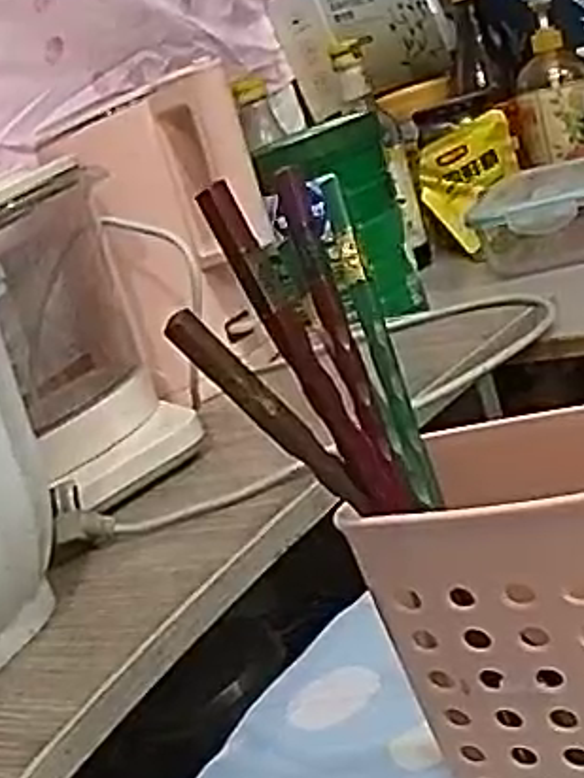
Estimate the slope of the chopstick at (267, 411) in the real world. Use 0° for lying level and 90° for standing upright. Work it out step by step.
Ends: left (172, 315); right (365, 506)
Axis, right to left (right, down, forward): x=-0.68, y=-0.66, z=-0.32
Up: x=-0.37, y=-0.90, z=-0.23
Result: 67 deg
